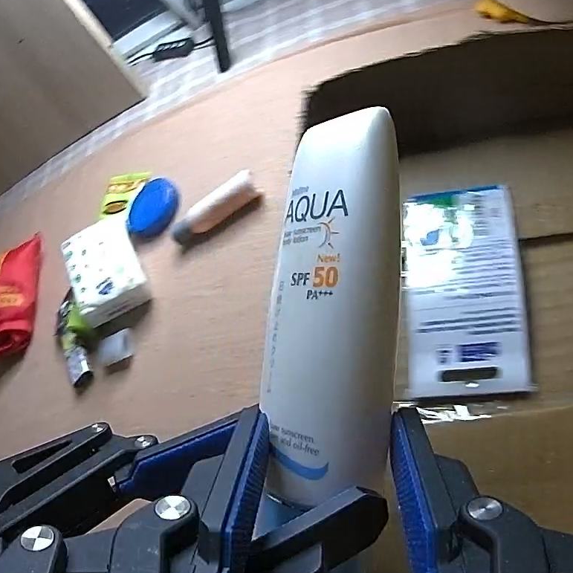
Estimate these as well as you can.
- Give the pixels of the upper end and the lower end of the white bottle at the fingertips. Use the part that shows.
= (347, 104) and (319, 511)
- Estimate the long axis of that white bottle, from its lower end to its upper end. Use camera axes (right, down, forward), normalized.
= x=0.08, y=-0.98, z=0.15
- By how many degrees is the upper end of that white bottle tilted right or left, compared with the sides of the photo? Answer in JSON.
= {"direction": "right", "degrees": 4}
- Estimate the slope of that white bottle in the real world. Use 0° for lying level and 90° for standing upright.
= 13 degrees
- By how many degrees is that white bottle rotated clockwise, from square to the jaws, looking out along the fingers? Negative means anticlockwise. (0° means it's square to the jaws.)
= 4
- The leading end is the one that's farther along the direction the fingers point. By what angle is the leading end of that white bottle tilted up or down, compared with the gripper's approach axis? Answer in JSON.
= {"direction": "up", "degrees": 67}
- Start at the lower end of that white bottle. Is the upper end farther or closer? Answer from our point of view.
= farther
